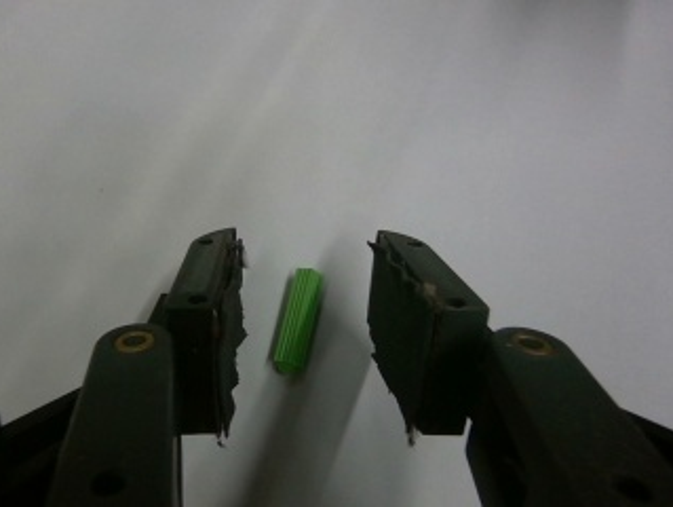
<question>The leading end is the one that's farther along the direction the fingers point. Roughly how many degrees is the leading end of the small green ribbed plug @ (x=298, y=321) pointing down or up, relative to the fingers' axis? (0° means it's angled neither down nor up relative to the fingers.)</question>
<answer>up by 49 degrees</answer>
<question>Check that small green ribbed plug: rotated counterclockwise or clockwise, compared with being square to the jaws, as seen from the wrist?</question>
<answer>clockwise</answer>
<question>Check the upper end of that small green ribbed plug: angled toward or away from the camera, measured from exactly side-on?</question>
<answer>away</answer>
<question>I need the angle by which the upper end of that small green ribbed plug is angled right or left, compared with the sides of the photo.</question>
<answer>right by 13 degrees</answer>
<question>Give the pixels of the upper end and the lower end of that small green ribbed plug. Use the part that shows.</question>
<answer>(x=310, y=269) and (x=286, y=374)</answer>
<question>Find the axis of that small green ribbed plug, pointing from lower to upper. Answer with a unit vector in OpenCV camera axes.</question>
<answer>[0.18, -0.89, 0.41]</answer>
